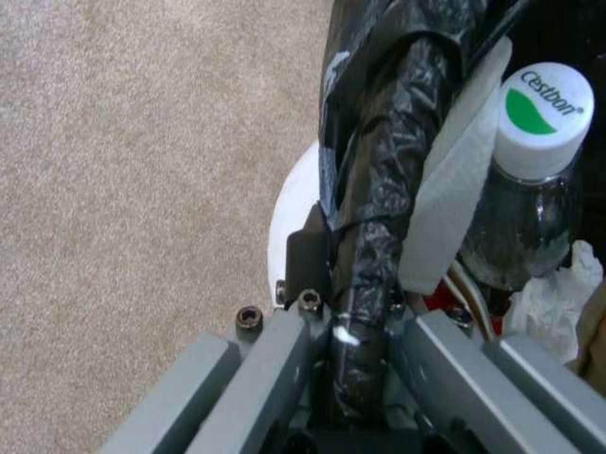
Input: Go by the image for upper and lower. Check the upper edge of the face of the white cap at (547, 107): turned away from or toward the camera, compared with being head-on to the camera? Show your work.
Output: Normal (right, down, forward): x=-0.27, y=-0.42, z=-0.86
Result: away
